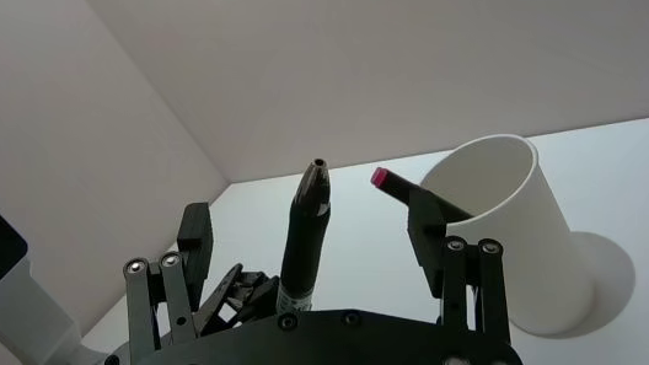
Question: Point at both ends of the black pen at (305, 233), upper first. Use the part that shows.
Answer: (318, 158) and (291, 315)

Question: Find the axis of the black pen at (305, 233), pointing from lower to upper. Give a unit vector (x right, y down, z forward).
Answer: [0.14, -0.73, -0.66]

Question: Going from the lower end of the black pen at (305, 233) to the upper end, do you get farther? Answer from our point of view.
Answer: No

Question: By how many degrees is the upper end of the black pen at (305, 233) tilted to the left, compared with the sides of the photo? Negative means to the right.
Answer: -10

